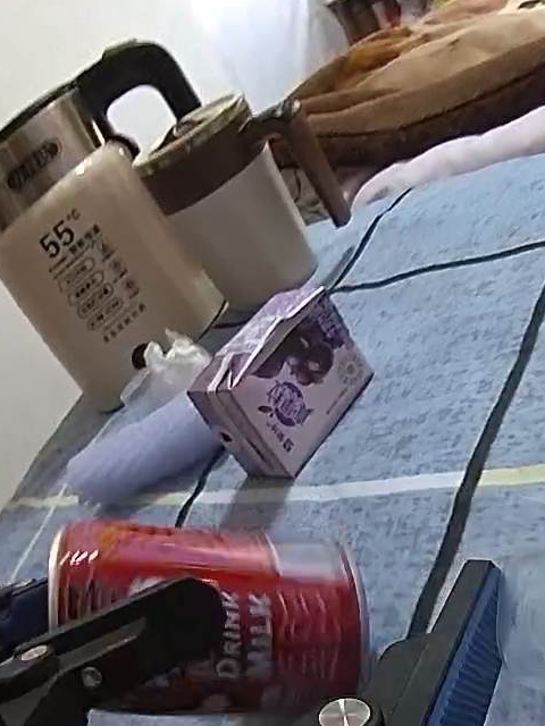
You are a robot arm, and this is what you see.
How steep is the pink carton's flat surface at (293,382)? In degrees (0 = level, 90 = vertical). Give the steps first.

Normal (right, down, forward): x=0.57, y=-0.04, z=-0.82
Up: x=-0.55, y=-0.74, z=-0.39
Result: 88°

